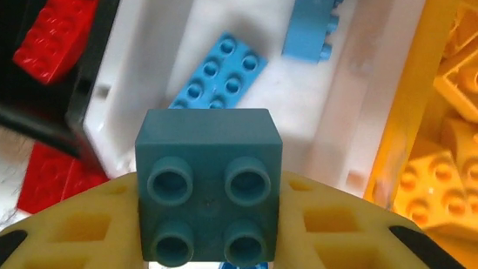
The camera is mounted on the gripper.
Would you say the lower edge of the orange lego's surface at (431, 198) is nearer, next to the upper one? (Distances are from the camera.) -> nope
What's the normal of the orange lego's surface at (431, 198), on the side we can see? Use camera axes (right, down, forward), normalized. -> (-0.03, 0.19, -0.98)
